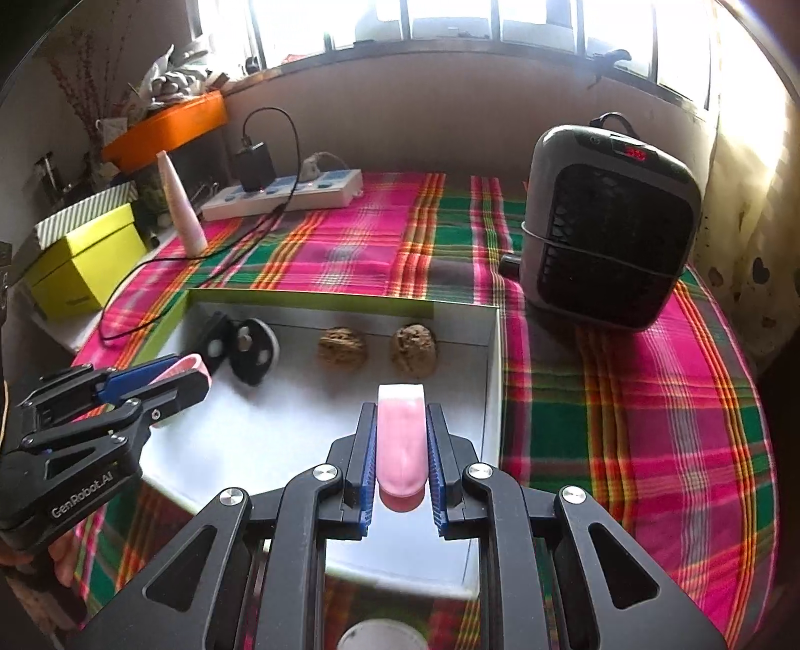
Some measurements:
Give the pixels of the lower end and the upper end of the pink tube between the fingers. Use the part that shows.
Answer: column 398, row 511 and column 402, row 384
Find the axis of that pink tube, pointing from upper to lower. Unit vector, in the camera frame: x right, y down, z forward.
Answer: x=-0.03, y=0.78, z=-0.63
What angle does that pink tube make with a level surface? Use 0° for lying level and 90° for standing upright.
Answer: 4°
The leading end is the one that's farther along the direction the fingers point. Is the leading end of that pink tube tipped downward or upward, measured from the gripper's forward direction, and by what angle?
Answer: 38° up
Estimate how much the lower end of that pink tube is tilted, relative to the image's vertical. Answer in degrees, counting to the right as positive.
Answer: -2
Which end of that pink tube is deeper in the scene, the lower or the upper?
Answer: upper
